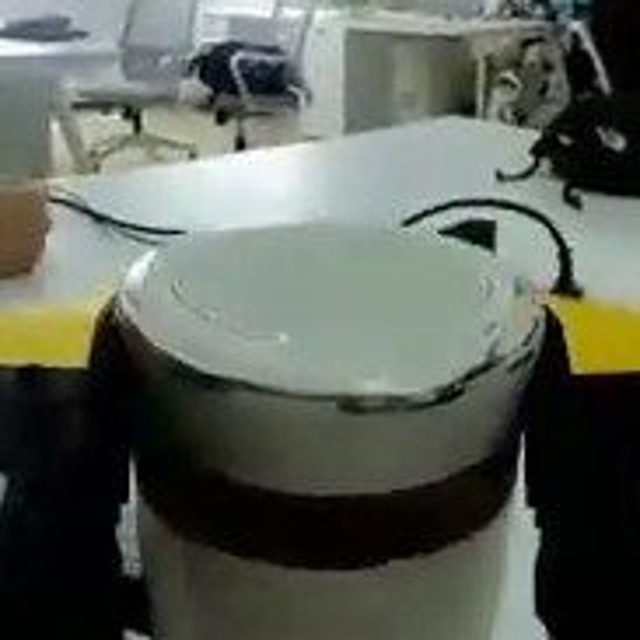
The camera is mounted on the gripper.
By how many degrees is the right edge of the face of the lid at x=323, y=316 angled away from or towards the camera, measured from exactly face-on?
4 deg away from the camera
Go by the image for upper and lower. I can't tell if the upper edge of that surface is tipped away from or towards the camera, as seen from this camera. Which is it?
away from the camera
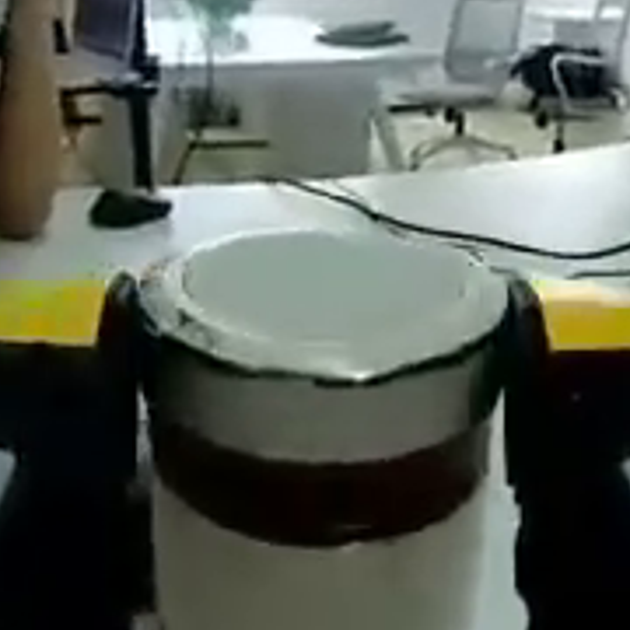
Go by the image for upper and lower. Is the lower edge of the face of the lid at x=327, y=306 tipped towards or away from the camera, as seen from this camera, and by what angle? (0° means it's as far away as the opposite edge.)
59 deg towards the camera
